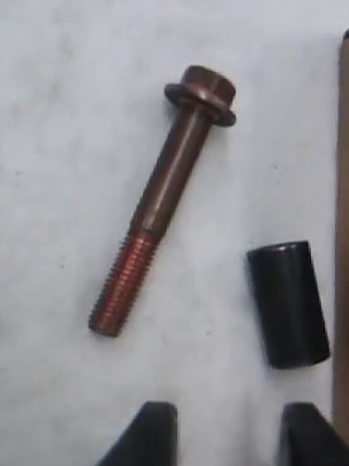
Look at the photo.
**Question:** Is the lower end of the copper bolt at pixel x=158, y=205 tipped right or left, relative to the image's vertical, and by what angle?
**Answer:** Left by 24 deg

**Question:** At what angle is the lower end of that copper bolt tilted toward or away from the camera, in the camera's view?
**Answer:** Toward by 7 deg

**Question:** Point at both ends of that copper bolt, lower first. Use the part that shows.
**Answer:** x=100, y=335 and x=217, y=72

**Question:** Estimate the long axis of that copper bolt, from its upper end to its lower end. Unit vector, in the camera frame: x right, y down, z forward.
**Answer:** x=-0.41, y=0.91, z=-0.08

